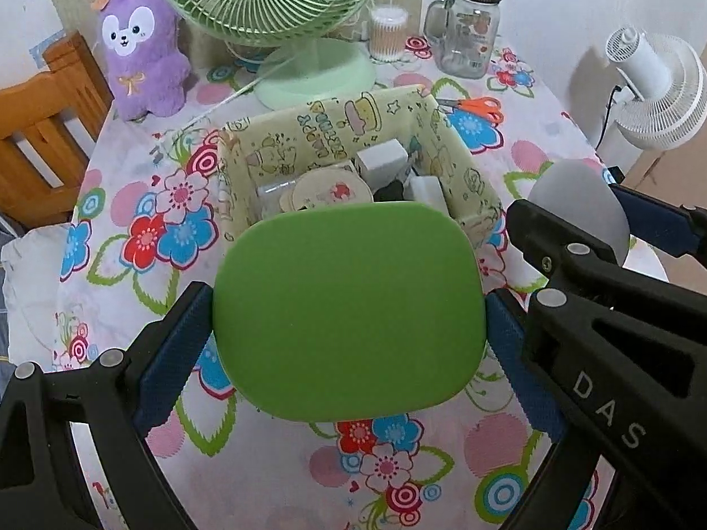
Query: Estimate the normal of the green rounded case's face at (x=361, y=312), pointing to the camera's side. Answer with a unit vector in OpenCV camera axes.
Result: (0.03, -0.10, -0.99)
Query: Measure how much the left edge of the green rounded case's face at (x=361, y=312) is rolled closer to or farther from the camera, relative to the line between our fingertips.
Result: 0 degrees
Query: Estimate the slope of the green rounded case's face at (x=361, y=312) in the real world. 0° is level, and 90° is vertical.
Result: 18 degrees
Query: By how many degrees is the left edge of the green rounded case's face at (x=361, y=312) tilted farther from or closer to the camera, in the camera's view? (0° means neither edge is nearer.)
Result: 3 degrees closer
